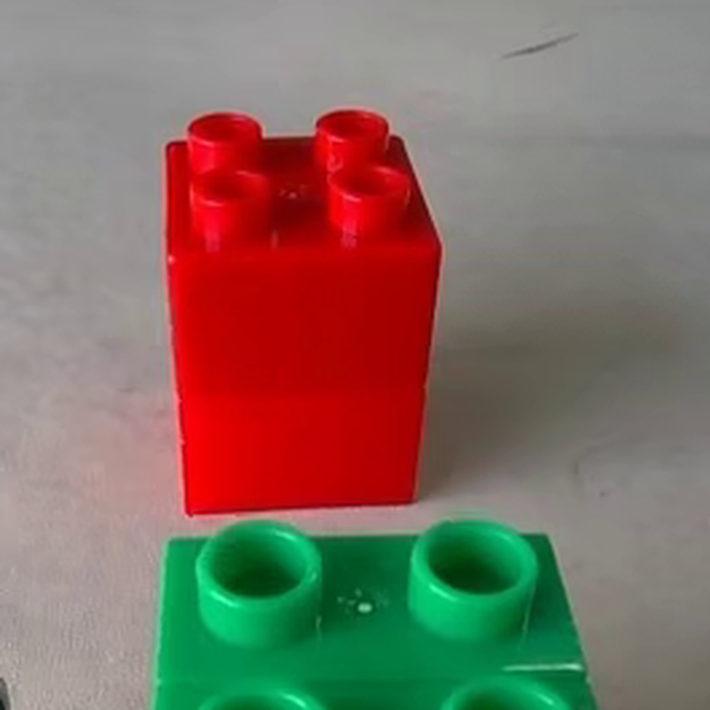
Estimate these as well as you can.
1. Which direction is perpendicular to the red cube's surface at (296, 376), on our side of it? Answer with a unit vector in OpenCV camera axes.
x=0.12, y=0.53, z=-0.84
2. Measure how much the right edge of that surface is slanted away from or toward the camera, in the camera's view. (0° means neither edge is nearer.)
6° away.
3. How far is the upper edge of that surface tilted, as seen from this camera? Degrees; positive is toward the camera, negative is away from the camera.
33
